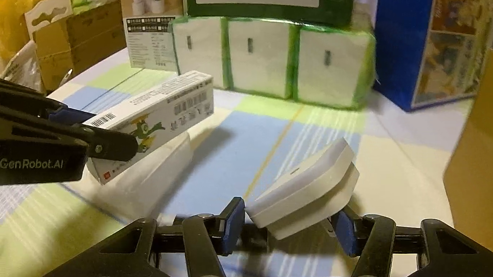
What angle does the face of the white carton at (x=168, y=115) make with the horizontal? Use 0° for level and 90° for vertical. 89°.
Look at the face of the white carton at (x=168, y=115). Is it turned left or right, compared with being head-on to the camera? Right.
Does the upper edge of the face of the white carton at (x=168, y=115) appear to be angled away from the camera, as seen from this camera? Nope.
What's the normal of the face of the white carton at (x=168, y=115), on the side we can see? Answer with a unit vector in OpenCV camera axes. [0.77, 0.34, -0.54]
